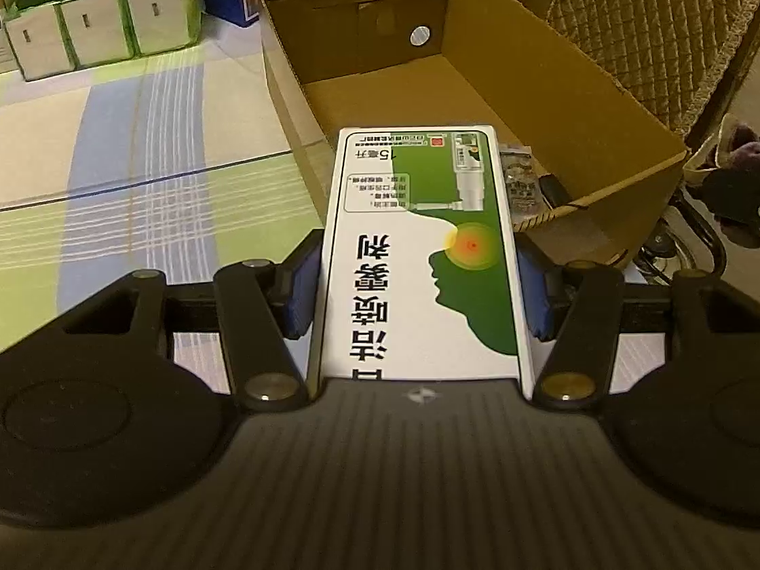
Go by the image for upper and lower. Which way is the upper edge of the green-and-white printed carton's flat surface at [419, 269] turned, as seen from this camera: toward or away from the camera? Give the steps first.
Normal (right, down, forward): x=-0.05, y=-0.58, z=-0.81
Result: Away from the camera

